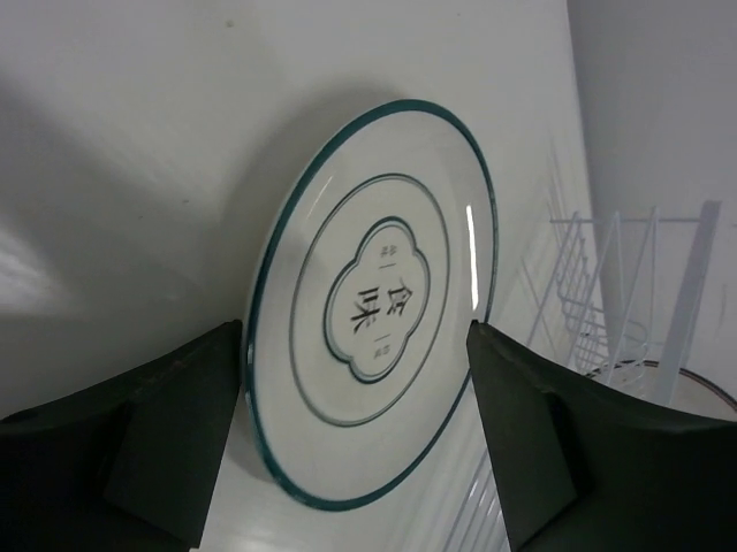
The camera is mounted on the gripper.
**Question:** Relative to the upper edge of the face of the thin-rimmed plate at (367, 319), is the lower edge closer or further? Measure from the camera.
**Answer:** further

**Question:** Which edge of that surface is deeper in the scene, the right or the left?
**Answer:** right

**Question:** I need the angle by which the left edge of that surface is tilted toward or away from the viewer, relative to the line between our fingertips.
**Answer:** toward by 51°

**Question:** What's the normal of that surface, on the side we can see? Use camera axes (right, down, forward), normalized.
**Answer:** [0.77, 0.21, -0.60]

